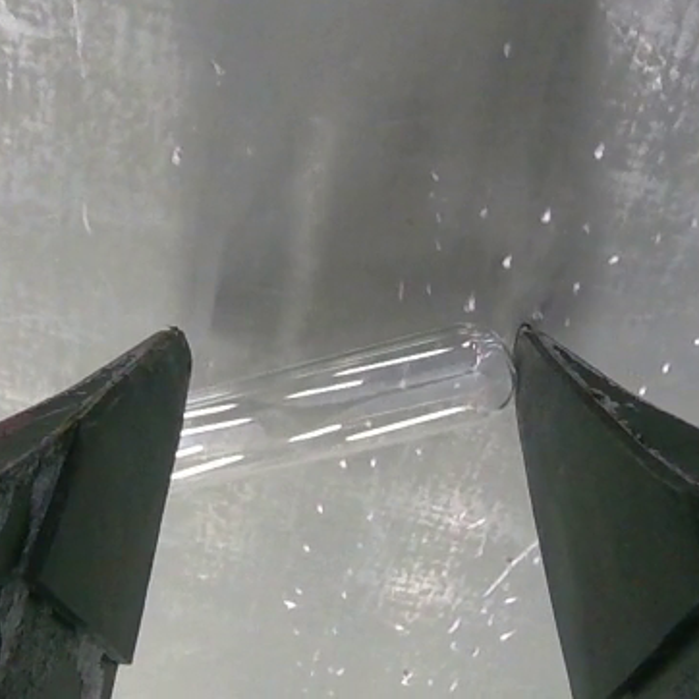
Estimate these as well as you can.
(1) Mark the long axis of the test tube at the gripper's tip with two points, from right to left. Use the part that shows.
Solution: 513,366 and 166,449
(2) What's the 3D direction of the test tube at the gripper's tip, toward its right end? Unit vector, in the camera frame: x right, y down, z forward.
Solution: [0.93, -0.24, -0.28]
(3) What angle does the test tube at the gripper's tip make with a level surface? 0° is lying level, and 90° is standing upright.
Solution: 0 degrees
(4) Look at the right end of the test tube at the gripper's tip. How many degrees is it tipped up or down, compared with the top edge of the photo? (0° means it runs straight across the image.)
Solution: 13 degrees up
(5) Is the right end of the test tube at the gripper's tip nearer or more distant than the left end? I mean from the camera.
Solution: nearer
